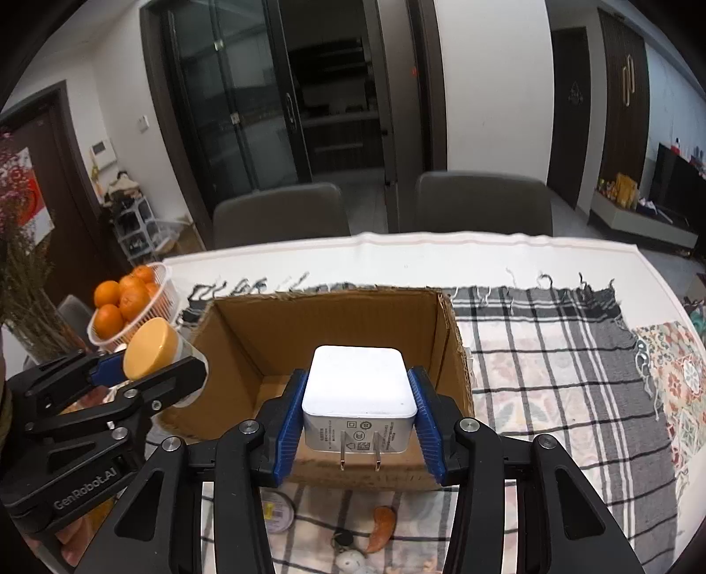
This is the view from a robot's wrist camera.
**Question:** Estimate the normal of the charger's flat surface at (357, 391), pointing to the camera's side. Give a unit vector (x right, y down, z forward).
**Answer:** x=0.04, y=-0.91, z=-0.42

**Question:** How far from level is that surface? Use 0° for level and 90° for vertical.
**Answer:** 19°

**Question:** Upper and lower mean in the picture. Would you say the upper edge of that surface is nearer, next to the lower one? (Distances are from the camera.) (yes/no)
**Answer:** no

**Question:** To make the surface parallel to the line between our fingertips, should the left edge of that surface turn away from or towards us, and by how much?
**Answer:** turn it 2° away from us

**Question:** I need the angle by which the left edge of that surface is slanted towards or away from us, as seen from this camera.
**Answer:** 3° towards

